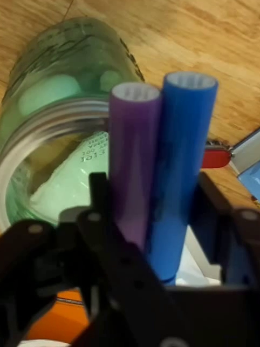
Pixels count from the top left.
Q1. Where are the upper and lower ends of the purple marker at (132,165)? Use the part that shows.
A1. (135,82) and (130,249)

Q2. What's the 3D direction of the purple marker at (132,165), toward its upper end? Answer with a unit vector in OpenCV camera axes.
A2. [0.02, -0.83, -0.56]

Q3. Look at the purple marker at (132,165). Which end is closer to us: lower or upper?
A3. the upper end

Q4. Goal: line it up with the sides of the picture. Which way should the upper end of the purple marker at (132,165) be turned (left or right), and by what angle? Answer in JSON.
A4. {"turn": "left", "degrees": 2}

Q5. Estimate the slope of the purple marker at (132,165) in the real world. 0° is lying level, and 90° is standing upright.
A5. 2°

